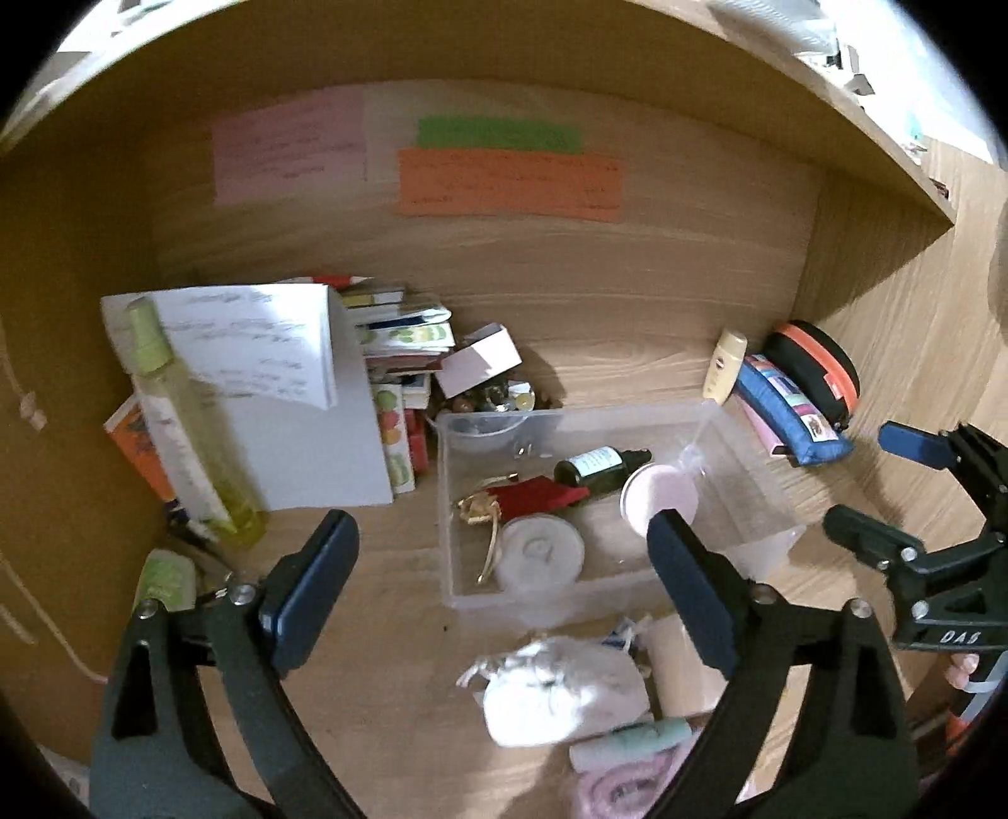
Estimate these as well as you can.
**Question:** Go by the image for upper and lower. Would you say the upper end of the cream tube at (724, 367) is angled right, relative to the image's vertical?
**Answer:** yes

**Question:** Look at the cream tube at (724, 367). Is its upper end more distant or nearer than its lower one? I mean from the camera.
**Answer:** nearer

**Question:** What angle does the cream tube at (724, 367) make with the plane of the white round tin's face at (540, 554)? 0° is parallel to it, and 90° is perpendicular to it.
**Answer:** 83°

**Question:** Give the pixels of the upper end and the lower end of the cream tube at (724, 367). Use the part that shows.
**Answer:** (735, 331) and (712, 402)

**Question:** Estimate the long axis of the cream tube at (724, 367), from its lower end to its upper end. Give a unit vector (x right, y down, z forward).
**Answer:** (0.02, -0.81, -0.59)

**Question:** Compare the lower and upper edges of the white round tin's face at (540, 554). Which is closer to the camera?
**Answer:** lower

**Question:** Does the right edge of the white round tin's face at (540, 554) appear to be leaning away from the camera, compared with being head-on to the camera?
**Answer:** yes

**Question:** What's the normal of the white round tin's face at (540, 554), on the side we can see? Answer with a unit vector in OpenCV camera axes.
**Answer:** (0.07, -0.74, -0.67)

